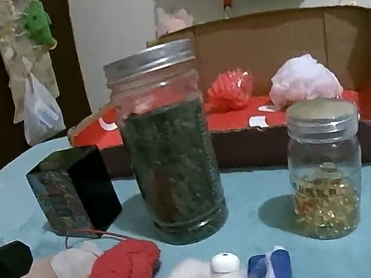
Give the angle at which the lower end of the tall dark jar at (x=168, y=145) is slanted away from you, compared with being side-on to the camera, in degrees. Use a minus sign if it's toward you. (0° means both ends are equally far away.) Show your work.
Ends: lower (x=199, y=240); upper (x=146, y=48)
Axis, upper to lower (right, down, forward): (0.25, 0.92, 0.30)
Result: 20
